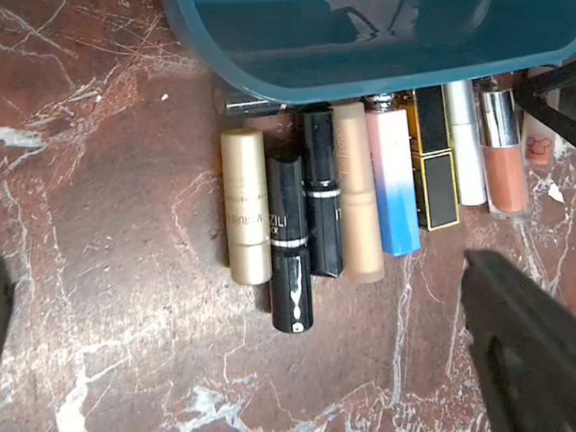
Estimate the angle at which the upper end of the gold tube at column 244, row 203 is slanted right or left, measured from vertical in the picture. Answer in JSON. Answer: {"direction": "left", "degrees": 4}
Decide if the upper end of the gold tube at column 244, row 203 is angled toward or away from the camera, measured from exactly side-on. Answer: Toward.
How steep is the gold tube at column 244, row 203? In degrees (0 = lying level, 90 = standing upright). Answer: 1 degree.
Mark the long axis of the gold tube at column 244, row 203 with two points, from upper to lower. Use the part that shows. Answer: column 239, row 129 and column 250, row 285
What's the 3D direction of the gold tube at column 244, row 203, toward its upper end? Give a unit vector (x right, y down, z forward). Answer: [-0.07, -0.96, -0.29]
